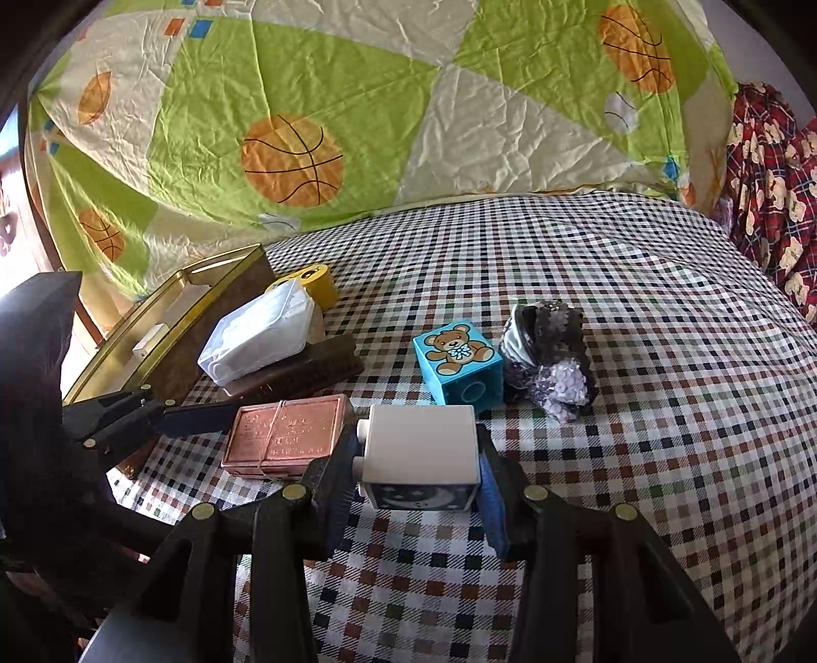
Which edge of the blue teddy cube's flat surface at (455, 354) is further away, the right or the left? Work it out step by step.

Normal (right, down, forward): x=-0.21, y=-0.78, z=-0.58
Result: The left edge.

